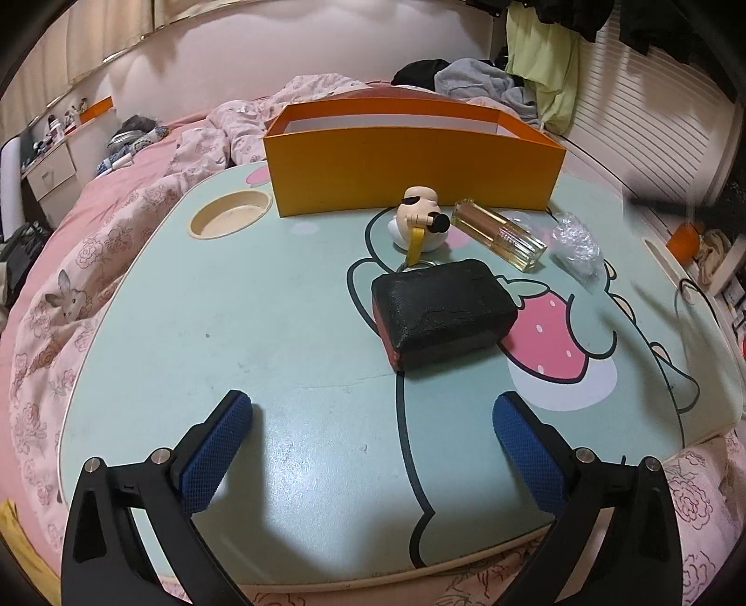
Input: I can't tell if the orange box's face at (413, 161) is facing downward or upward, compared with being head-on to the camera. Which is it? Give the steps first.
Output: Normal (right, down, forward): [0.12, 0.77, -0.62]
Result: down
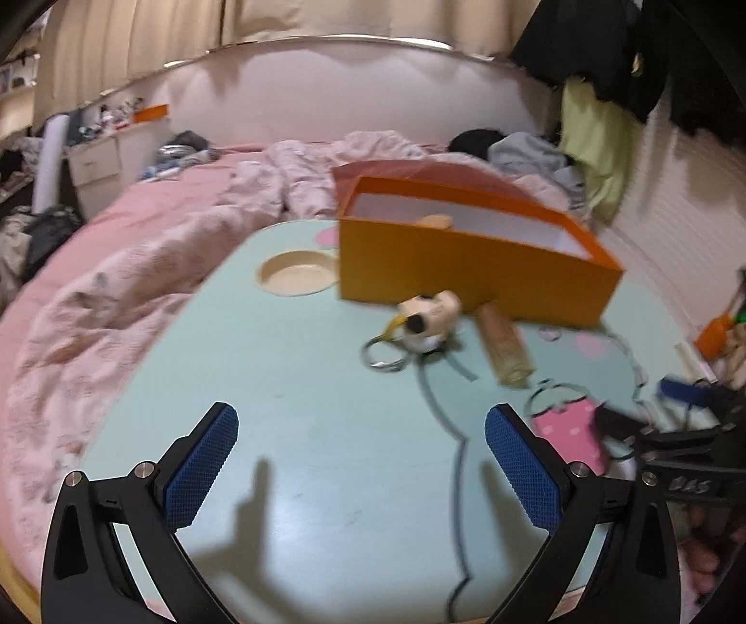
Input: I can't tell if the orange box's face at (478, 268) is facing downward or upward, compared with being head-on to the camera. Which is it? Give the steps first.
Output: Normal (right, down, forward): [-0.08, 0.63, -0.77]
Result: down
